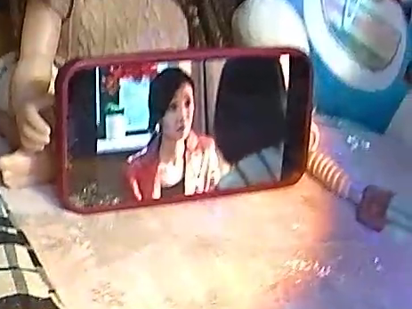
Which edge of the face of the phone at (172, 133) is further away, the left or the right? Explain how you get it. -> Normal (right, down, forward): x=0.50, y=0.30, z=-0.81
Result: Right
